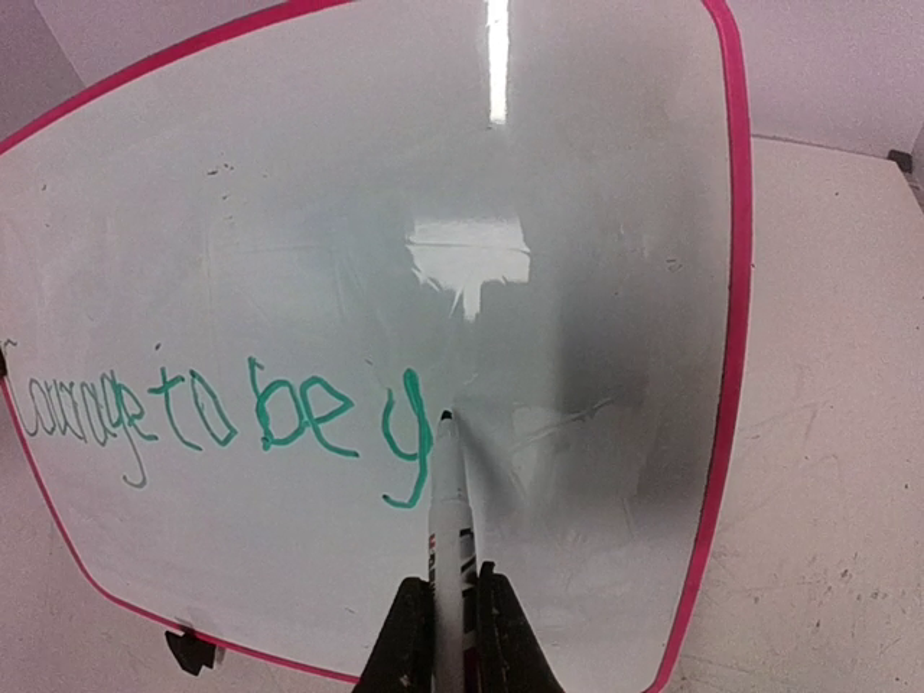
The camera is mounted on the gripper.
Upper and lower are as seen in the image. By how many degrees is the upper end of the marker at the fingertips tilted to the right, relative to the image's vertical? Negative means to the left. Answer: -2
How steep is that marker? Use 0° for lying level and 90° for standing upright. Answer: 33°
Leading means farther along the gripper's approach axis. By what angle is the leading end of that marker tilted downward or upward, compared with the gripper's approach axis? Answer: down by 5°
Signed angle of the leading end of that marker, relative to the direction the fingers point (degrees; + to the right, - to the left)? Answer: -1
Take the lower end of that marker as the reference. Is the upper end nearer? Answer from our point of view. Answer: no
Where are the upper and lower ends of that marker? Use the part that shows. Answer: x=447, y=412 and x=458, y=692
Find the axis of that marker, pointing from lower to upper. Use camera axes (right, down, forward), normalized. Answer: (-0.04, -0.36, 0.93)
